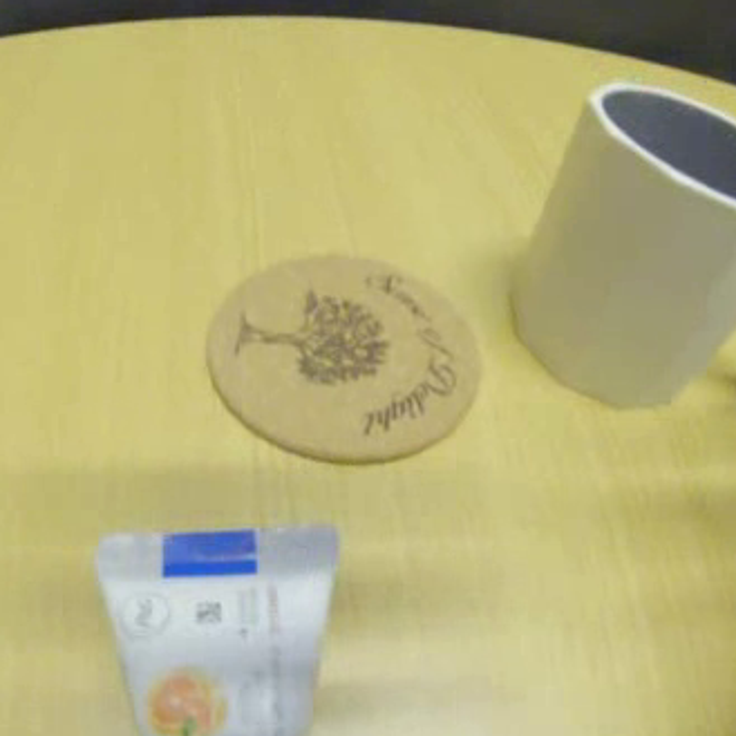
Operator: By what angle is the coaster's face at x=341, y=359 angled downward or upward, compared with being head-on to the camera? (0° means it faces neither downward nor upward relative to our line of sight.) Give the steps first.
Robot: Normal (right, down, forward): x=0.15, y=-0.63, z=-0.76
Result: 40 deg upward
